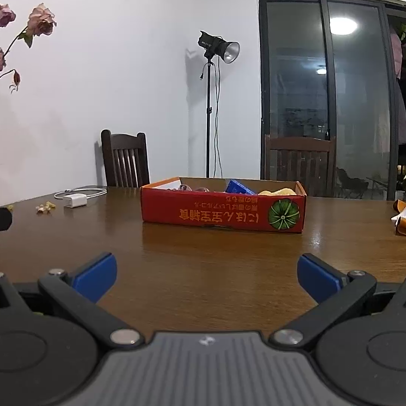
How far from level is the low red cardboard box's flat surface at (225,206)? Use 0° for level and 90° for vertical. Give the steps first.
Normal (right, down, forward): (-0.27, 0.22, -0.94)
Up: (0.00, -0.98, -0.21)
Result: 89 degrees.
